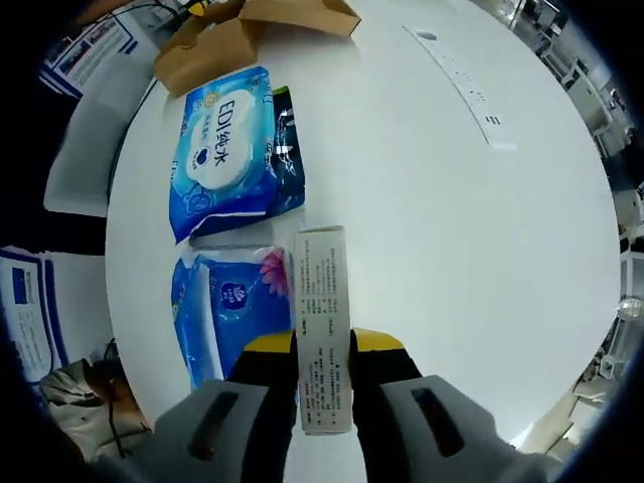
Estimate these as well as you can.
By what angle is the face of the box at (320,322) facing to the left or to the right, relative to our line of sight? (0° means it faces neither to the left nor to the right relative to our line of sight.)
4° left
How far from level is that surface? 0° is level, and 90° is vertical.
8°
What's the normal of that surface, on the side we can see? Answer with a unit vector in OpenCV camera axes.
(-0.07, -0.27, -0.96)
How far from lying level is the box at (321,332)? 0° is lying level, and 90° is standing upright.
8°
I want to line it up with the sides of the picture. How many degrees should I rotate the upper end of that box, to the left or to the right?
Turn it 3° right
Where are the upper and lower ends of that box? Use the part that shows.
(317,227) and (326,433)
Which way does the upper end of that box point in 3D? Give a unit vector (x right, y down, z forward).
(-0.04, -0.96, 0.27)
